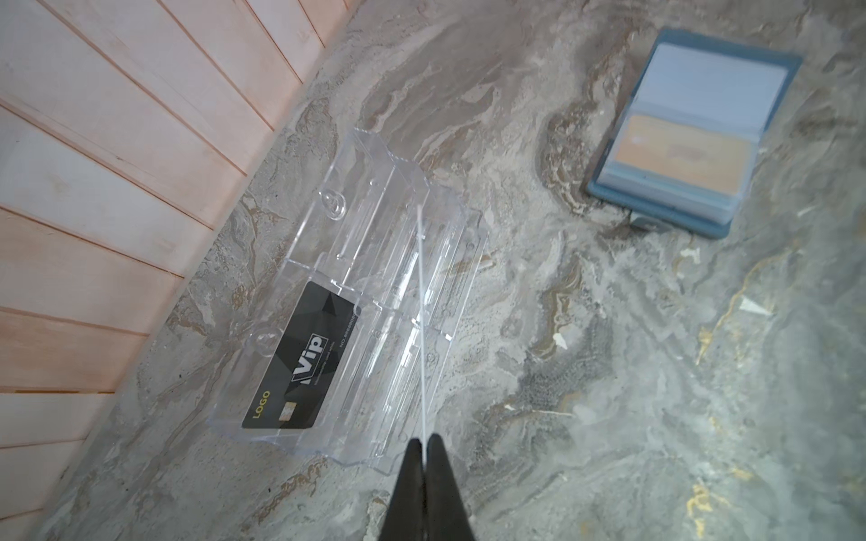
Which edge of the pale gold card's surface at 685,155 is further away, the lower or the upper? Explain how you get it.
Normal (right, down, forward): (-0.14, -0.42, -0.90)
Result: Upper.
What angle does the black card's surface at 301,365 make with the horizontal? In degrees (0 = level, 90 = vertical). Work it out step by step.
Normal (right, down, forward): (0.85, 0.23, -0.47)
Up: (-0.19, -0.34, -0.92)
Result: 79°.
